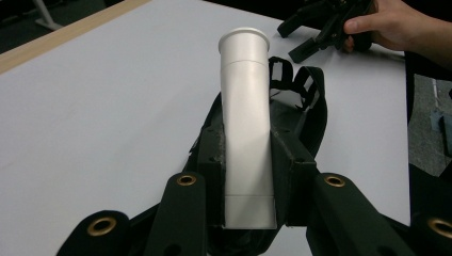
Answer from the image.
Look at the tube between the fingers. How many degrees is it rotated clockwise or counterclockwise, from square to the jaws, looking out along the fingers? 0 deg
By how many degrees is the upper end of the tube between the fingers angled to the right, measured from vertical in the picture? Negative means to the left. -2
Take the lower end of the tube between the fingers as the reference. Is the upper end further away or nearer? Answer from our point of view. Further away
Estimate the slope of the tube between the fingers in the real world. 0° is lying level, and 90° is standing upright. 21 deg
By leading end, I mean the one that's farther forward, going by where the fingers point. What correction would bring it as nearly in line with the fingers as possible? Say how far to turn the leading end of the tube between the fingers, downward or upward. Turn it downward by 52 deg
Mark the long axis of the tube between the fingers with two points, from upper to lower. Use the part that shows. 244,27 and 250,229
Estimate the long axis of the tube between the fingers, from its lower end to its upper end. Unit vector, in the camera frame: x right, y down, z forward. x=0.00, y=-0.94, z=0.35
